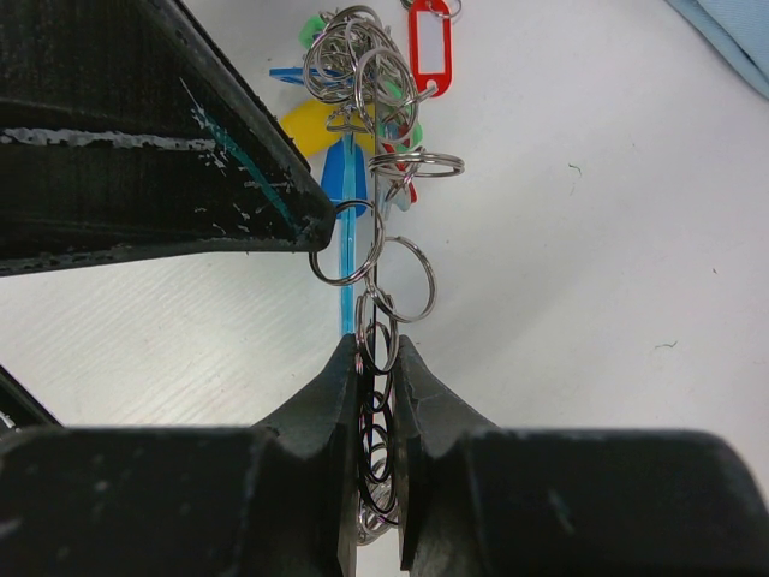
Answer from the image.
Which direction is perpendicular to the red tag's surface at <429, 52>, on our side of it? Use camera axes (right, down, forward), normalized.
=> (0.23, 0.18, -0.95)
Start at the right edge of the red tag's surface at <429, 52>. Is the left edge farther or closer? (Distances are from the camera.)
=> closer
